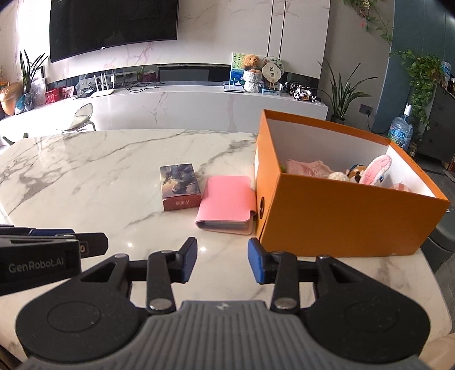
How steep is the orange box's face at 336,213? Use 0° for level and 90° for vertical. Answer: 89°
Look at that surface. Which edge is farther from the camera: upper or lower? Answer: lower
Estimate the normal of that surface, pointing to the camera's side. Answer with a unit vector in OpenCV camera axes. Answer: [-0.08, 0.58, -0.81]
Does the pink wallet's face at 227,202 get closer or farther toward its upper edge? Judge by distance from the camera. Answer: farther
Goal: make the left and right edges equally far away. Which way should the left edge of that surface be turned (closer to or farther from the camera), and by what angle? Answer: turn it closer to the camera by 3°
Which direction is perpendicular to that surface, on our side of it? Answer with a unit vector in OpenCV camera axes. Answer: [-0.04, -0.81, -0.58]
